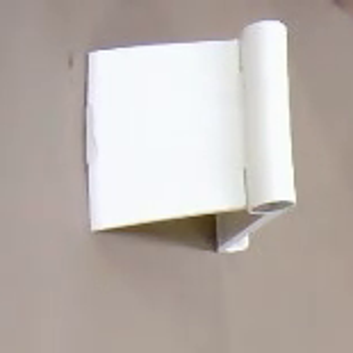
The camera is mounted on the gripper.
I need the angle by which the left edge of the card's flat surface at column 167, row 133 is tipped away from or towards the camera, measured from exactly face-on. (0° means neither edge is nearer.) 3 degrees towards the camera.
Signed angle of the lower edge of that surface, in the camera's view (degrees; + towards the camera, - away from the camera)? 20
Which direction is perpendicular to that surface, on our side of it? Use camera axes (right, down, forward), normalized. (0.06, -0.30, -0.95)
